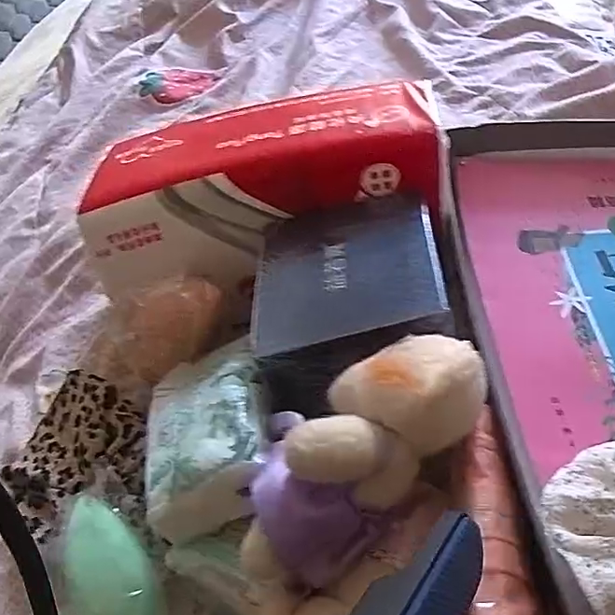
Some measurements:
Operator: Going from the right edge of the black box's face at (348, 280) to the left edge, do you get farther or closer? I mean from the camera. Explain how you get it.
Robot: Normal (right, down, forward): [-0.29, -0.66, -0.69]
Result: Farther.
